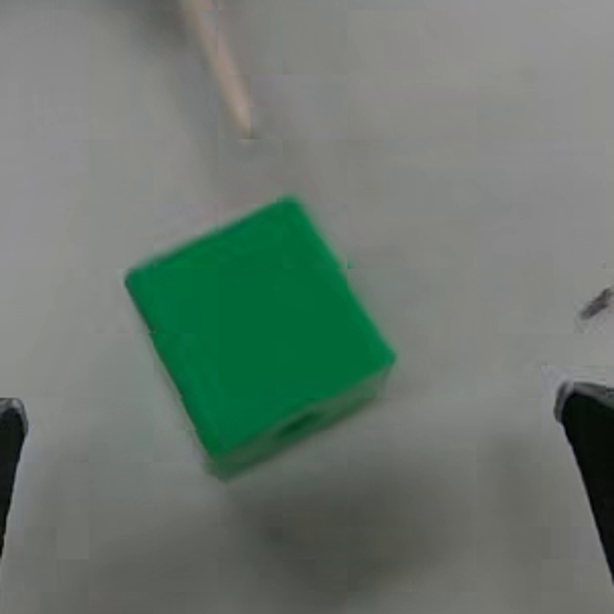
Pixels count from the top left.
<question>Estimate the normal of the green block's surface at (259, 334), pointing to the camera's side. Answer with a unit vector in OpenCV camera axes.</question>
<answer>(0.07, -0.37, -0.93)</answer>
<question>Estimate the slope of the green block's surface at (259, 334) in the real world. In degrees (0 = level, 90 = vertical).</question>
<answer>1°</answer>
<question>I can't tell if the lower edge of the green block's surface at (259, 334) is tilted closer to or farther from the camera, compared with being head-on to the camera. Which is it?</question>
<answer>closer to the camera</answer>
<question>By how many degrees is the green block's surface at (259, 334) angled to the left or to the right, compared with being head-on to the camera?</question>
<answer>1° to the right</answer>
